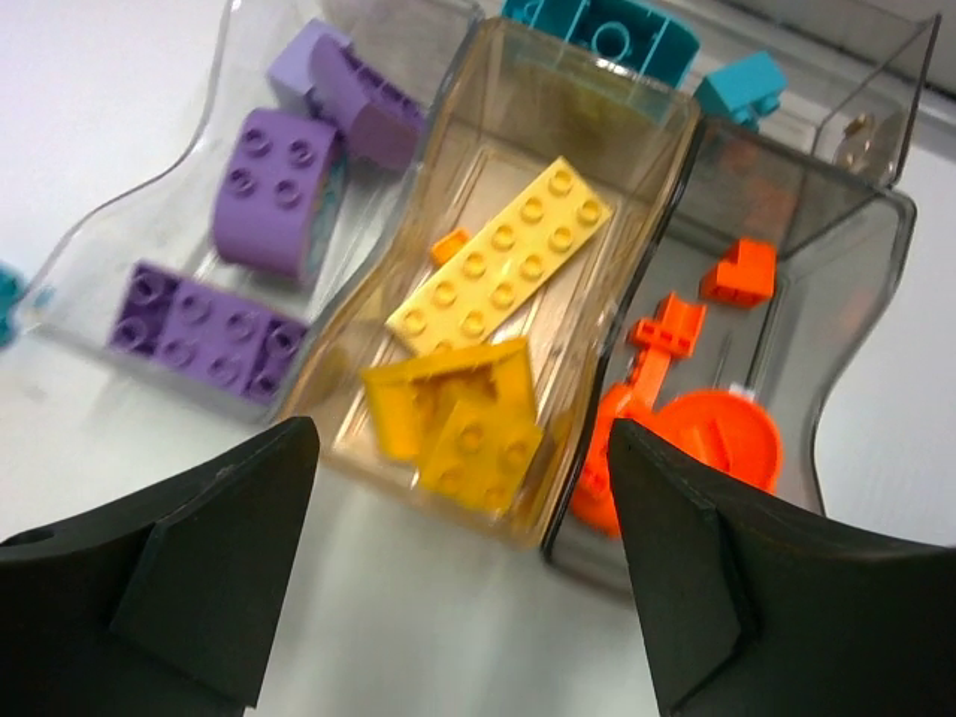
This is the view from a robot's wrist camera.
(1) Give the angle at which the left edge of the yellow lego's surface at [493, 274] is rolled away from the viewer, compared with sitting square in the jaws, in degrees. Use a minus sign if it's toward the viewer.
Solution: -9
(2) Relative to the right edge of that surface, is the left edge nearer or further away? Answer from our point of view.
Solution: Nearer
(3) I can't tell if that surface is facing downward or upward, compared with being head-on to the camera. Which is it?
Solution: Up
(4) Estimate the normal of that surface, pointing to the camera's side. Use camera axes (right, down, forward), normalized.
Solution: x=0.14, y=-0.07, z=-0.99
